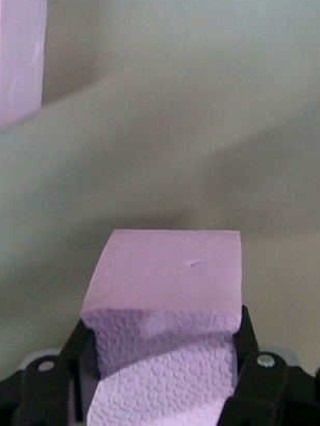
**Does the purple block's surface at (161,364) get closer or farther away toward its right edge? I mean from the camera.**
Closer.

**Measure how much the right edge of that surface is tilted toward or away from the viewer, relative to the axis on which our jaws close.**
Toward by 4°.

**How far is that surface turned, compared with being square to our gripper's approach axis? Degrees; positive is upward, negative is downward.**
-5

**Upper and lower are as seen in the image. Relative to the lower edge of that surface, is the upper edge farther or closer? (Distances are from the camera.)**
Closer.

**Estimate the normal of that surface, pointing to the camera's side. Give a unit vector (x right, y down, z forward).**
x=-0.14, y=0.29, z=-0.95

